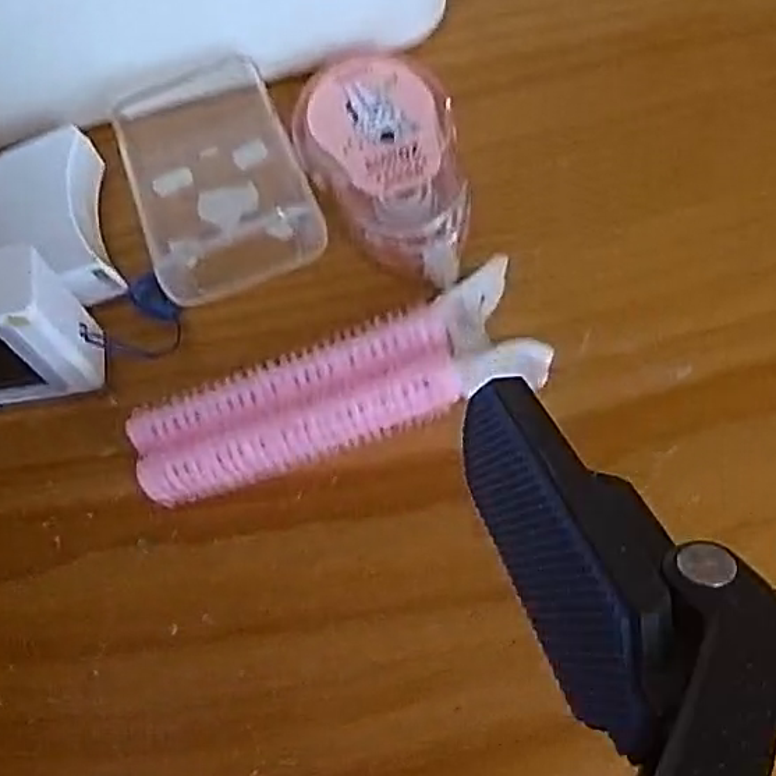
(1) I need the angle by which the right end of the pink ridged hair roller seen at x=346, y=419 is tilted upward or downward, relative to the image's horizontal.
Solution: 20° upward.
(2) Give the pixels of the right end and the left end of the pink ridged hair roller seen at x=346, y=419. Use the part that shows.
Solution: x=548, y=339 and x=140, y=487
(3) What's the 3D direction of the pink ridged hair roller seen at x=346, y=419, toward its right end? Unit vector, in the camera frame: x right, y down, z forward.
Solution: [0.94, -0.35, 0.01]
